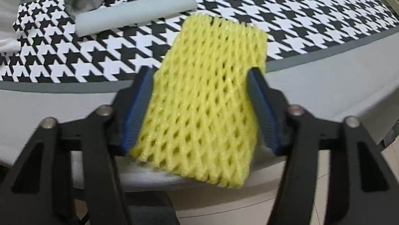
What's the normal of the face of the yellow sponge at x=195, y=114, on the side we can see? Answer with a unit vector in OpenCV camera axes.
(0.02, -0.40, -0.92)
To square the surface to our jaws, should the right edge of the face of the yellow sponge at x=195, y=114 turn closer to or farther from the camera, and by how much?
Turn it 1 deg closer to the camera
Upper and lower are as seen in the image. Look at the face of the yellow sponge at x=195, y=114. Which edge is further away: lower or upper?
Upper
